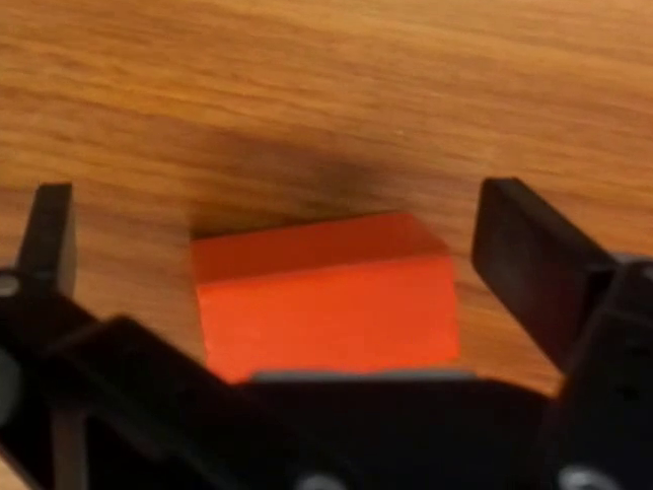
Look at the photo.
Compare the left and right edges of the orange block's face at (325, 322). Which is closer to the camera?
Left.

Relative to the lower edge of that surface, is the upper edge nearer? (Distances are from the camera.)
Yes.

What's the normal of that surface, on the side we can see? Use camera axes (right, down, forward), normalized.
x=0.17, y=0.37, z=-0.91

